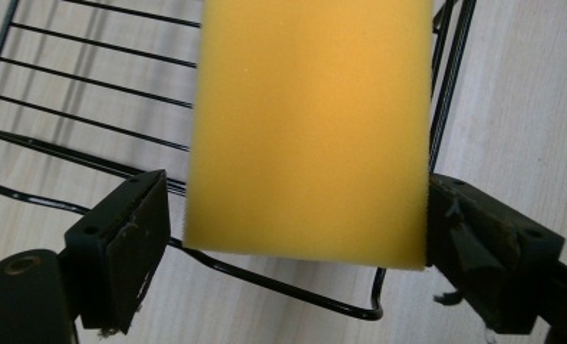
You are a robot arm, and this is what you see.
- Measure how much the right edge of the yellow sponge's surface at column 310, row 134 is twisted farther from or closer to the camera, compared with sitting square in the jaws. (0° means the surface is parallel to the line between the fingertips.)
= closer to the camera by 3°
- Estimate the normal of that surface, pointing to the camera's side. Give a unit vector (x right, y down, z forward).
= x=0.01, y=-0.06, z=-1.00
